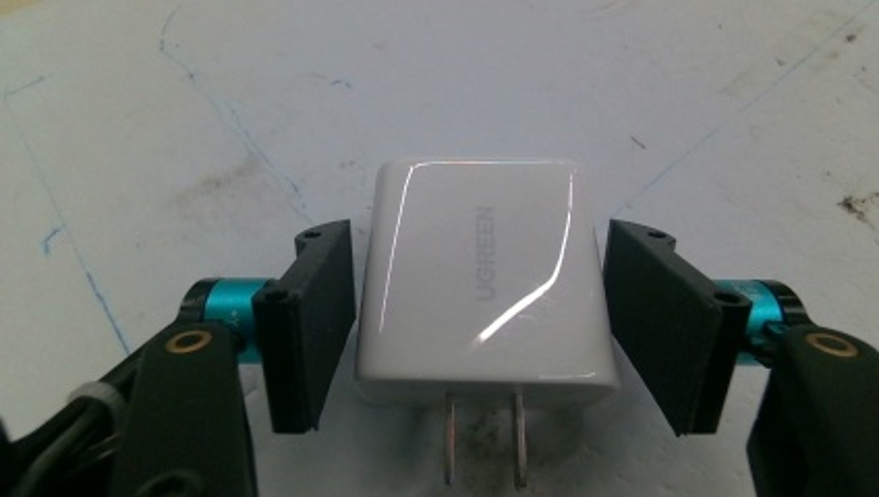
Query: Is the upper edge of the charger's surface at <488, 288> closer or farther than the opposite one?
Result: farther
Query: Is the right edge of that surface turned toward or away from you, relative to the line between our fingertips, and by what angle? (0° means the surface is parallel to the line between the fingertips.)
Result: 3 deg toward
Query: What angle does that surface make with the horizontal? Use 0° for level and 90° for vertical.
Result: 2 deg
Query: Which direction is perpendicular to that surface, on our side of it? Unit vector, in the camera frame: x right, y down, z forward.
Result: [-0.05, -0.47, -0.88]
